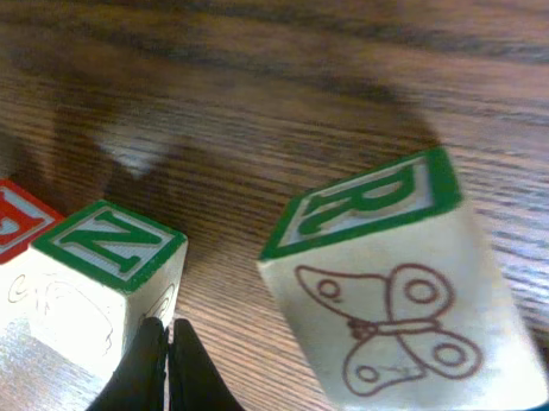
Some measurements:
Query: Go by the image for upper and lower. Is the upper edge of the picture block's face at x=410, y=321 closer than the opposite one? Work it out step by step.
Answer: Normal (right, down, forward): [-0.21, 0.39, -0.90]
Result: yes
